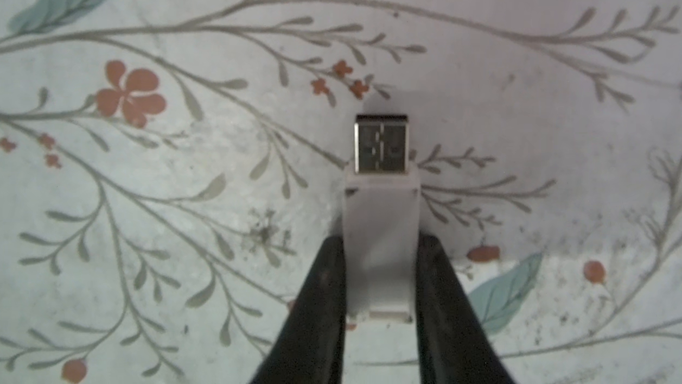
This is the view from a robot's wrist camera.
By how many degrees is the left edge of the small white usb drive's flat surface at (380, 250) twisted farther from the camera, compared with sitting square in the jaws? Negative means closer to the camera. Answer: 0
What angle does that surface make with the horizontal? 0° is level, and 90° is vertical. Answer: 3 degrees
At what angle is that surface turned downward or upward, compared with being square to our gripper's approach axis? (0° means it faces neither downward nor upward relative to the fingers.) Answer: up by 10 degrees
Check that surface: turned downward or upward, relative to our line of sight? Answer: down
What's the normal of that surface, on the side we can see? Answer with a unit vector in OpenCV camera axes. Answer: (-0.11, 0.59, -0.80)
